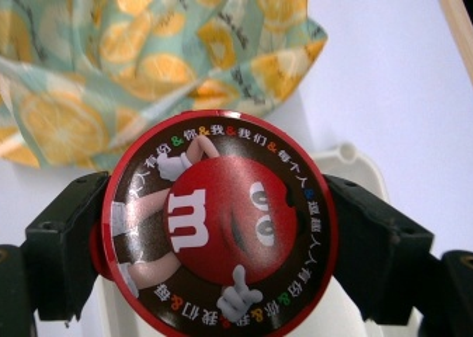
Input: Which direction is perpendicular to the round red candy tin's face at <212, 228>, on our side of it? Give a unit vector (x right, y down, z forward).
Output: [0.23, -0.15, -0.96]
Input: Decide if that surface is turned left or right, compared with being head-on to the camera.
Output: right
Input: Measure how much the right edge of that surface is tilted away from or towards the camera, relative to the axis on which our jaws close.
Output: 2 degrees away from the camera
